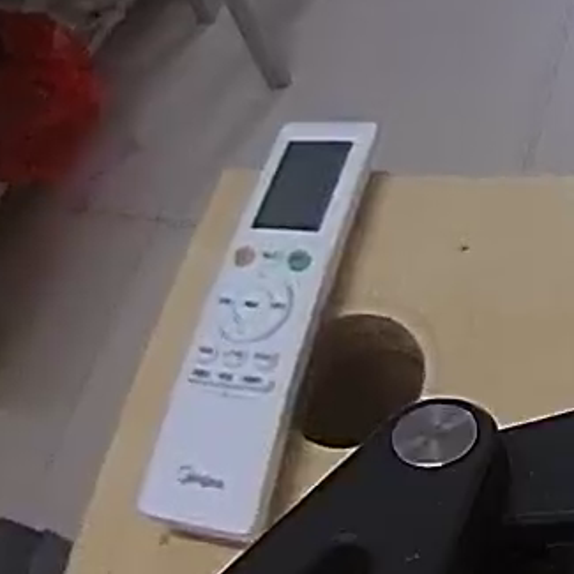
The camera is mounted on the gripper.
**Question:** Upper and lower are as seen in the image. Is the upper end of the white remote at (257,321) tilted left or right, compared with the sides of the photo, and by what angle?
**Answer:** right by 18 deg

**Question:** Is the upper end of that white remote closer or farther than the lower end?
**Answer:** farther

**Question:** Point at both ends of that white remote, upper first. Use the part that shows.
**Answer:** (338,106) and (194,538)

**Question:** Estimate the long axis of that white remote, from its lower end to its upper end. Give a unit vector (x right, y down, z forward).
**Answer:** [0.32, -0.79, 0.51]

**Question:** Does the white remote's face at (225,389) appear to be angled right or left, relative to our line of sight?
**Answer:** left

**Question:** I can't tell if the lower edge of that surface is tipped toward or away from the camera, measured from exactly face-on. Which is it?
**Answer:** toward

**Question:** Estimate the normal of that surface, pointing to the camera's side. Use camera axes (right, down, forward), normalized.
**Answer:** [-0.38, -0.60, -0.71]

